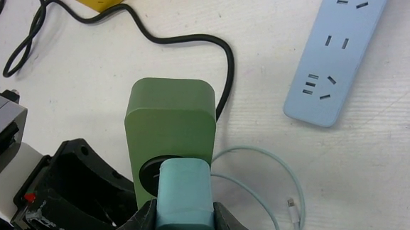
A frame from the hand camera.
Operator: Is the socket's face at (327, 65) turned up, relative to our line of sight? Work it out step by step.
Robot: Normal (right, down, forward): (-0.42, -0.09, -0.90)
Result: Yes
